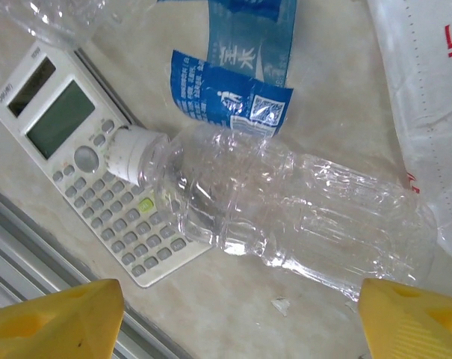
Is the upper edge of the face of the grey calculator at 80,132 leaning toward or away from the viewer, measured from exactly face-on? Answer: toward
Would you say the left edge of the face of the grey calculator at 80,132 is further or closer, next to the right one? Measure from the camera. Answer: further
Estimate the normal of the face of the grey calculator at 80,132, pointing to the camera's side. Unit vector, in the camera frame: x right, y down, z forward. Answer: [-0.26, 0.27, -0.93]
